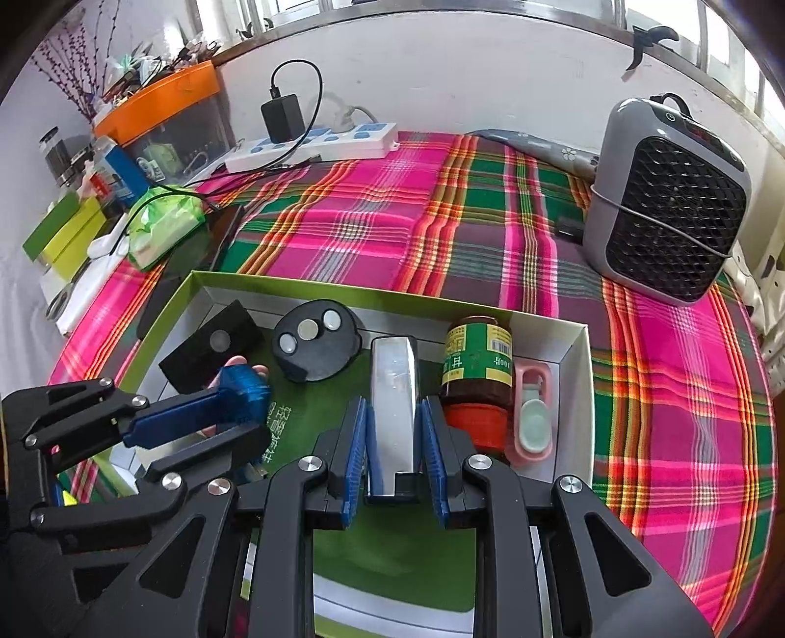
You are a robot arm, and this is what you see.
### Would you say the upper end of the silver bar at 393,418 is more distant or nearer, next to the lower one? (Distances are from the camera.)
more distant

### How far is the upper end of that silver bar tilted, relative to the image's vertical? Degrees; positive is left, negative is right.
1

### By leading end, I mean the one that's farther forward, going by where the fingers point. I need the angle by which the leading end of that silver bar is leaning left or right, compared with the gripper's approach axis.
1° left

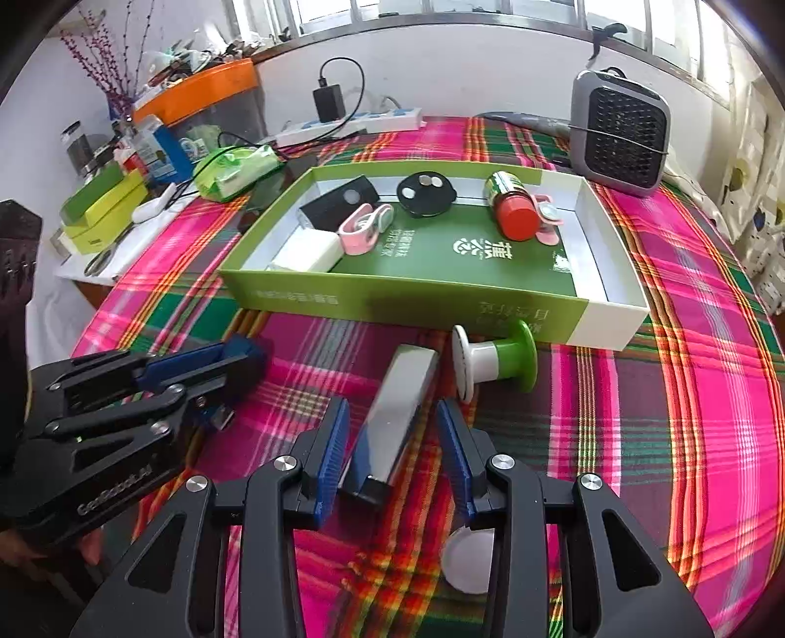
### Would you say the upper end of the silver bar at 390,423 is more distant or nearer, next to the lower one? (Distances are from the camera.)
more distant

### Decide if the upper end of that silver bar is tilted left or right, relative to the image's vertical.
right

